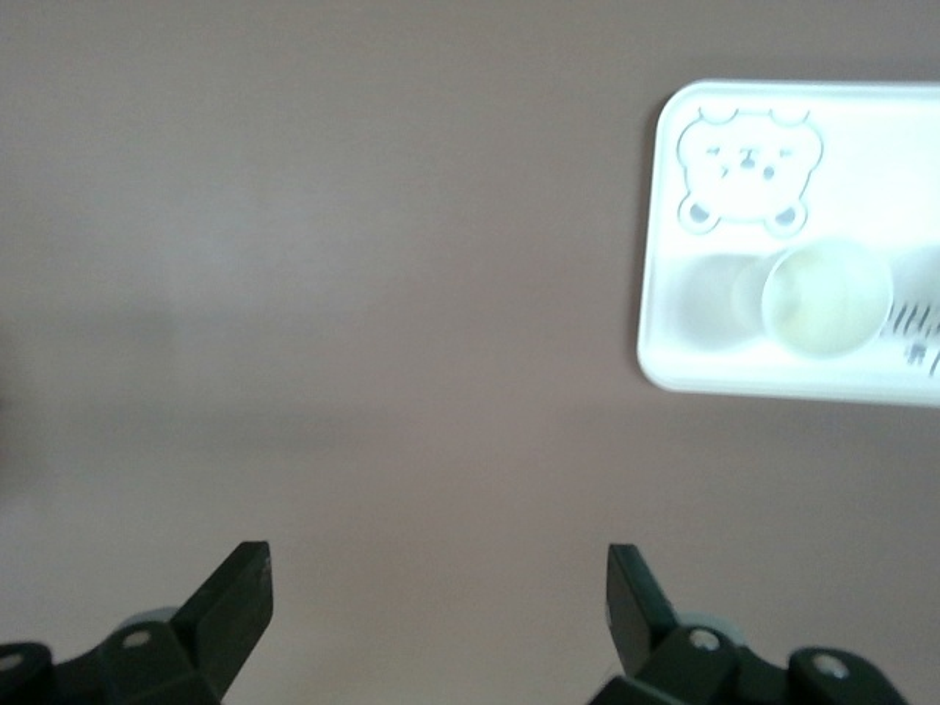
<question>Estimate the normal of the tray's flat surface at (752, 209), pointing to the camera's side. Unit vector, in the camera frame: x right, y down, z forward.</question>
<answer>(-0.07, 0.14, -0.99)</answer>
